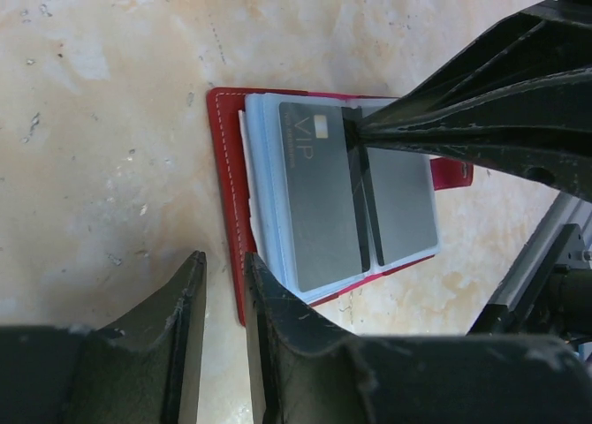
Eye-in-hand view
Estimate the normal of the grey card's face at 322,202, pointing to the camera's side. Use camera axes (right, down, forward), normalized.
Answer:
[0.70, -0.04, -0.72]
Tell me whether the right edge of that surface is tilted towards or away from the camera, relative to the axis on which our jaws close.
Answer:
Away from the camera.
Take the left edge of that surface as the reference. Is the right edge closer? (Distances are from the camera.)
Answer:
No.
